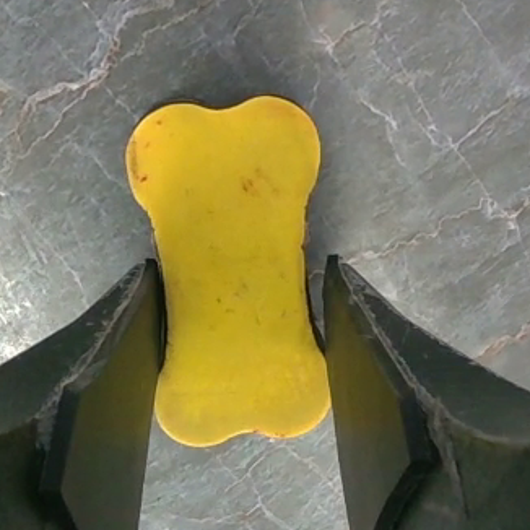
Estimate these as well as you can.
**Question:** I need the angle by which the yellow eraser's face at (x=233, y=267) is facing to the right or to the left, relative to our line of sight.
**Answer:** right by 2 deg

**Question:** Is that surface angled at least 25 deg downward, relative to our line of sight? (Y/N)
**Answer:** N

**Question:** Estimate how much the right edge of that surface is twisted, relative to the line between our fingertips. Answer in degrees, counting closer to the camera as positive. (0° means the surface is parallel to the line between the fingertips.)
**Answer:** -3

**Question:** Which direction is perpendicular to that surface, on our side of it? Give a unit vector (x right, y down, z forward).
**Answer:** [0.08, 0.23, -0.97]

